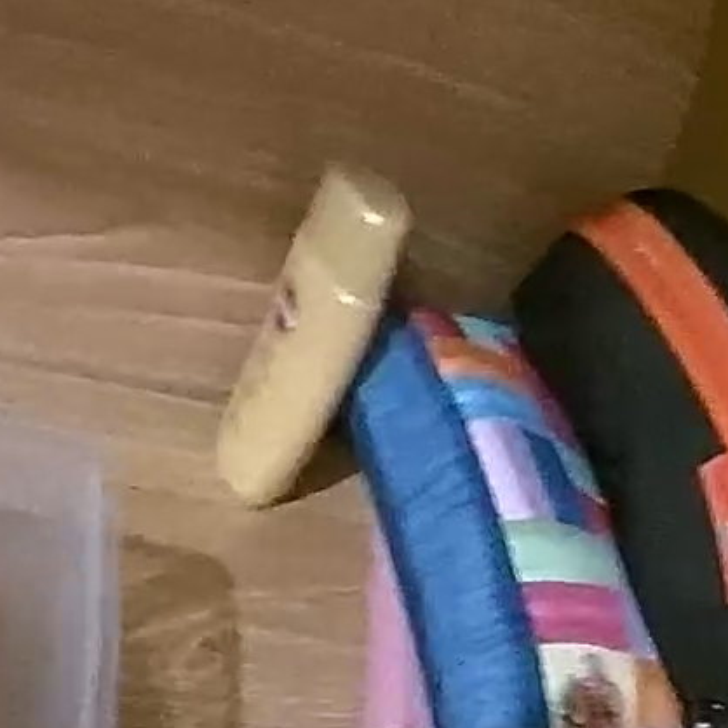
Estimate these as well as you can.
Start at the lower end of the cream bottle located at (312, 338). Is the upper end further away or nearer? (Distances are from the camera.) nearer
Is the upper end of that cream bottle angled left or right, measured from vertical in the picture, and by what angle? 23 degrees right
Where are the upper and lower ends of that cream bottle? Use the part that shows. (373, 174) and (238, 497)
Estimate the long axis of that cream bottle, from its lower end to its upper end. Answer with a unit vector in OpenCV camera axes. x=0.41, y=-0.79, z=-0.46
